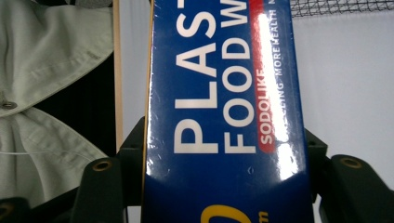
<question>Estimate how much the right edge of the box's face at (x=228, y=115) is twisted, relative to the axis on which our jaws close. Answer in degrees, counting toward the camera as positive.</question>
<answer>4</answer>
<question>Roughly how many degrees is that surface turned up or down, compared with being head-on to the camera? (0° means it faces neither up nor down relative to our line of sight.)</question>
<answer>Up by 12 degrees.</answer>
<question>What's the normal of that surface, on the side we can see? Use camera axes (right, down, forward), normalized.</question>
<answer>[-0.06, -0.23, -0.97]</answer>
